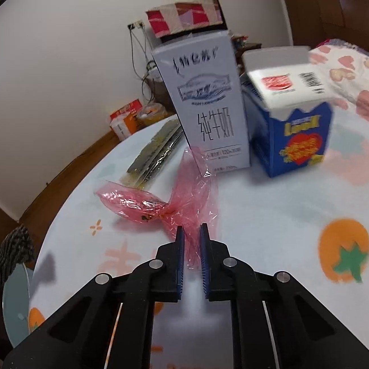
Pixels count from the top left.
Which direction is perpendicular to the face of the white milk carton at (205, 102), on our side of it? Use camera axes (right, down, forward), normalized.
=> (-0.02, 0.76, -0.65)
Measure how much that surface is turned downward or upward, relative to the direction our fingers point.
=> downward by 35°
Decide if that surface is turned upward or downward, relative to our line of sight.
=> downward
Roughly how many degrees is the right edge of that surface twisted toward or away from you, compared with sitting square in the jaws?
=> 0°
